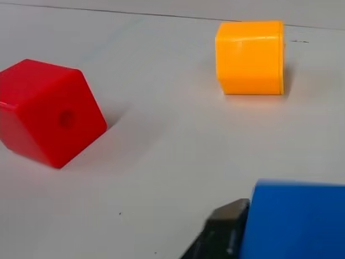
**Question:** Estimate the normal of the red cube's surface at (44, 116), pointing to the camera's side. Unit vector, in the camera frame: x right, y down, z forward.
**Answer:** x=0.78, y=0.21, z=-0.60

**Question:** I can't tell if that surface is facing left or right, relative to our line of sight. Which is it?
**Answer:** Right.

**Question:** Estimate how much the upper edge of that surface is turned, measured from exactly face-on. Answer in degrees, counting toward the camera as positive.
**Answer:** 12

